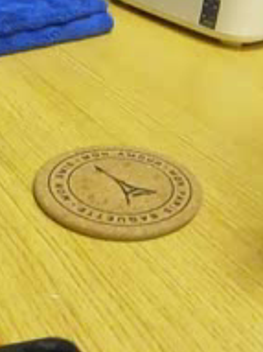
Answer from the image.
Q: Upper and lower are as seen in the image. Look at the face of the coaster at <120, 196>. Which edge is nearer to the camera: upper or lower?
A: The lower edge
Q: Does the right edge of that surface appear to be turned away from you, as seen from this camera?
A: Yes
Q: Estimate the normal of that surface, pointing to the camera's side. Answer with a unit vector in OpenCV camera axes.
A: [0.19, -0.81, -0.55]
